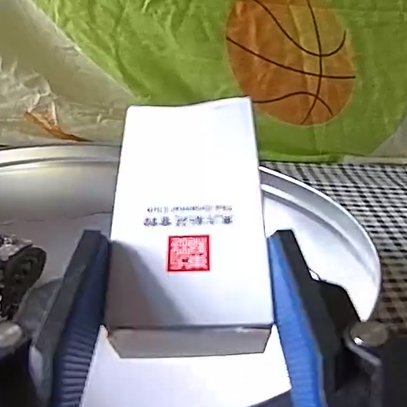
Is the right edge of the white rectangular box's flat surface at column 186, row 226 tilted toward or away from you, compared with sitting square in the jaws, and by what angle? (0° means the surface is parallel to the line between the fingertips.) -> 6° toward
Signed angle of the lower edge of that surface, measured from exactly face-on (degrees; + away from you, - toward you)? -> -32
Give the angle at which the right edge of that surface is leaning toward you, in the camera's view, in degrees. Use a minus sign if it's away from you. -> 6
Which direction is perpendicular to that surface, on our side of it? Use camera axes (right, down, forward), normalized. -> [-0.06, -0.56, -0.83]
